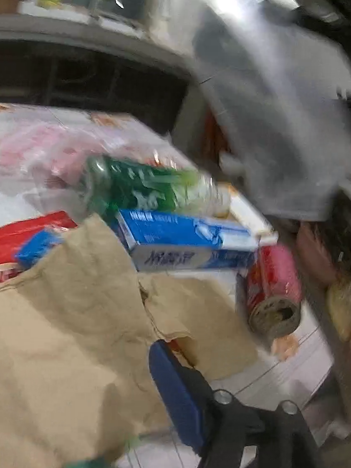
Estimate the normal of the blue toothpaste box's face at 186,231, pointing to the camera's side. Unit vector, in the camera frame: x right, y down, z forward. x=0.47, y=-0.71, z=-0.52
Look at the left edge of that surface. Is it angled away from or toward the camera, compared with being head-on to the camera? Toward
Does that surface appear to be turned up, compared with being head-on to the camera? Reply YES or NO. YES
